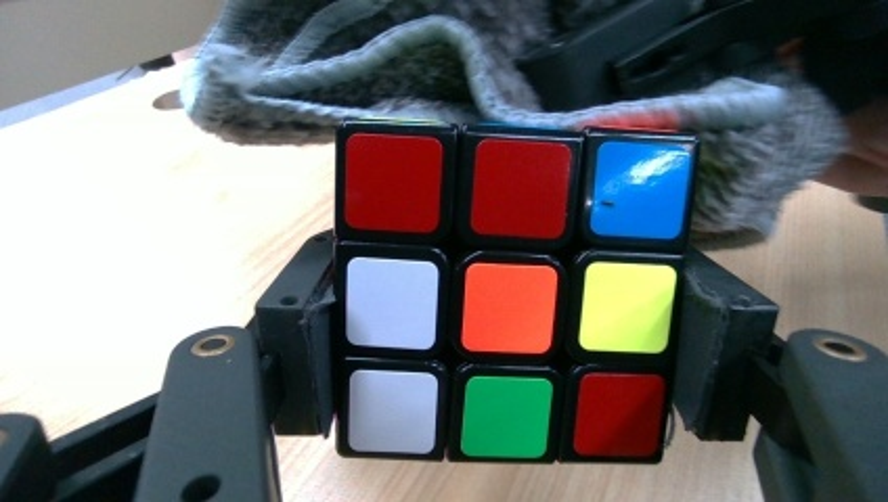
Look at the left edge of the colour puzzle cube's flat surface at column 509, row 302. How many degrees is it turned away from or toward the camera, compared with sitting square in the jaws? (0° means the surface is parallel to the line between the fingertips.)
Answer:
1° away from the camera.
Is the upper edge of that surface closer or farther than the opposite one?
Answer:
Closer.
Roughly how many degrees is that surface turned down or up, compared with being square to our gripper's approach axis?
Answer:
9° up.
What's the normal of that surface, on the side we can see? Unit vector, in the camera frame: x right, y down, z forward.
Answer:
x=-0.02, y=0.15, z=-0.99
